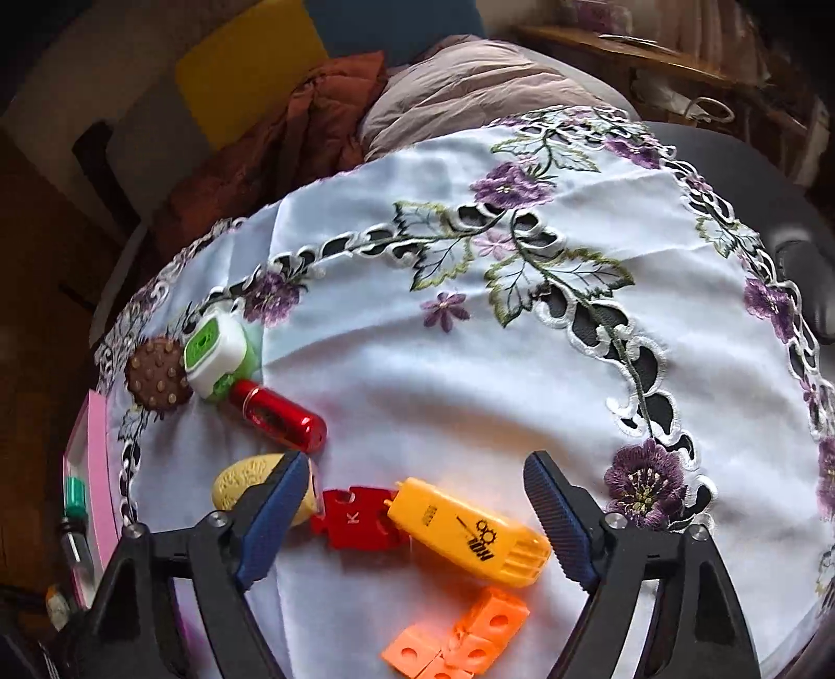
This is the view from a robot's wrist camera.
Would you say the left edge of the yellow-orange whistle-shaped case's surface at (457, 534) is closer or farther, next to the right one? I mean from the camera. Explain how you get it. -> Normal (right, down, forward): x=-0.31, y=-0.51, z=-0.80
Result: farther
